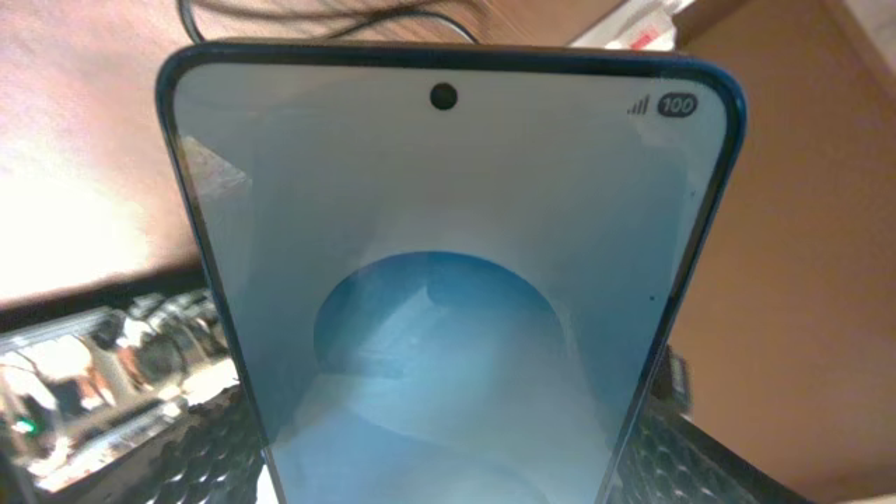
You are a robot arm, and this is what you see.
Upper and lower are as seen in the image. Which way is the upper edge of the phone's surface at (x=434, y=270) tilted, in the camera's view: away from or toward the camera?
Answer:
toward the camera
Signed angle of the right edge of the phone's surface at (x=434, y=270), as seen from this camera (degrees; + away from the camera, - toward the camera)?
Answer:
-6
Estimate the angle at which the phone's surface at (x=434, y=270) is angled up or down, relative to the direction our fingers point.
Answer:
down by 5°
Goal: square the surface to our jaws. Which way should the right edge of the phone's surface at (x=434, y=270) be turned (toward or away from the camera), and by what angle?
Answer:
turn it away from the camera by 3°
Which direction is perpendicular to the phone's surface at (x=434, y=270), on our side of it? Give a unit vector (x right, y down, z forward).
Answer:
[-0.06, 0.51, -0.86]
